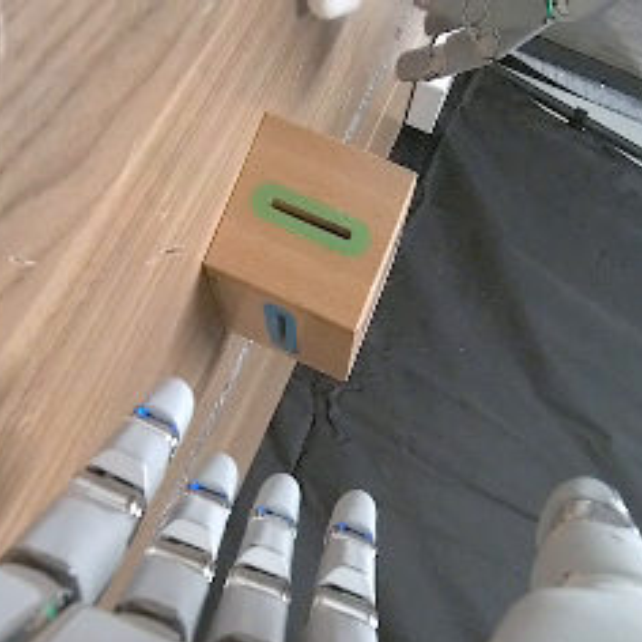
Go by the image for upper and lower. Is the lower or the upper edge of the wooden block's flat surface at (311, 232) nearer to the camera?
lower

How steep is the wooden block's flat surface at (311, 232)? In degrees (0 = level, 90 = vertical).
89 deg

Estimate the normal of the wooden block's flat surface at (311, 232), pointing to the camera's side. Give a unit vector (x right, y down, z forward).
x=0.02, y=-0.40, z=-0.92

